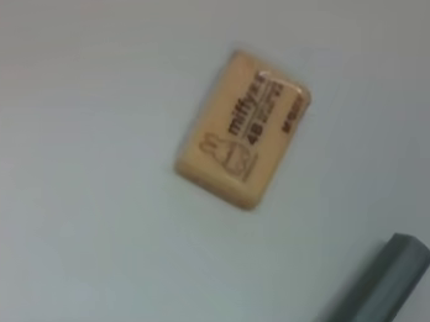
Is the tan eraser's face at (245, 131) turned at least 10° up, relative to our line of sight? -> Yes
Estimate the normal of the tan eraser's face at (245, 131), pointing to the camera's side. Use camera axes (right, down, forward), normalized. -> [0.19, -0.29, -0.94]
